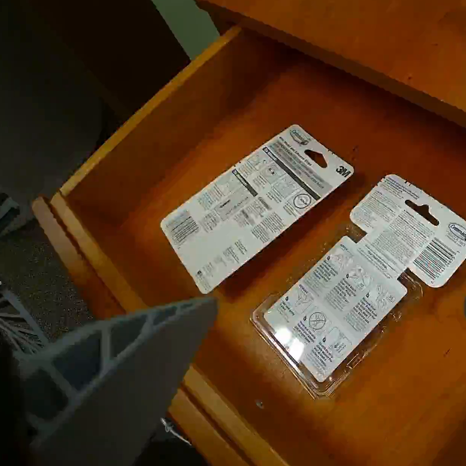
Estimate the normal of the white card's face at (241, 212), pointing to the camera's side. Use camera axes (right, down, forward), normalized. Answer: (-0.40, -0.47, -0.79)
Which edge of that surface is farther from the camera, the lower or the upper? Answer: upper
